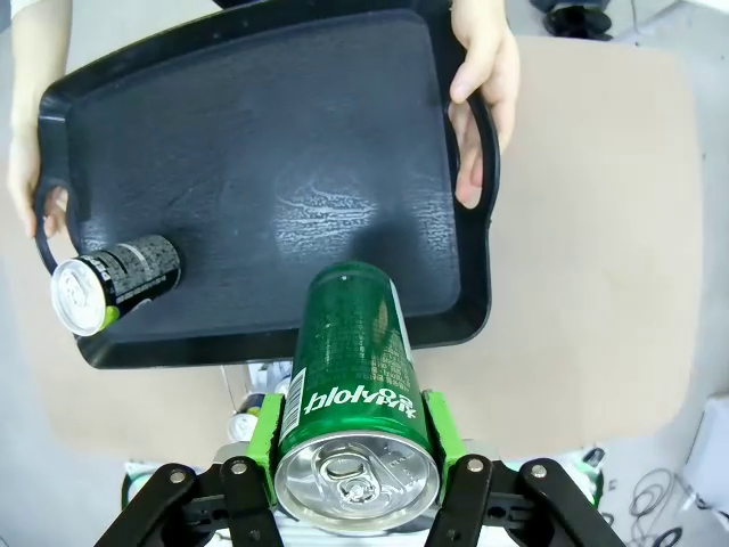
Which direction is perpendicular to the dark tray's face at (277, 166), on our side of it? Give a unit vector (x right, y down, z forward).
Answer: (-0.06, 0.23, -0.97)
